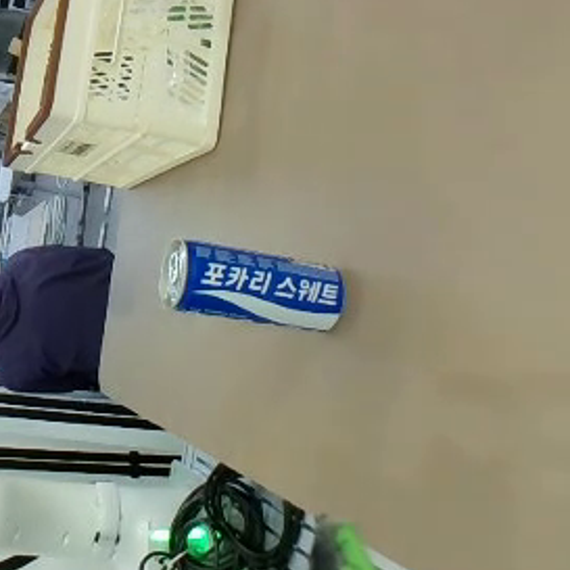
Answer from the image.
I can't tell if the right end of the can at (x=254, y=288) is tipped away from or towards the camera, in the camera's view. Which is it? Away.
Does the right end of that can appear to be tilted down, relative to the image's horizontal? Yep.
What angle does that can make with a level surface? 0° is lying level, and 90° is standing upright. 78 deg.
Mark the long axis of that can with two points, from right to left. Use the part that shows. (x=345, y=307) and (x=162, y=271)
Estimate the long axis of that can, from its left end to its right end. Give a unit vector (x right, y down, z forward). (0.95, 0.19, 0.26)
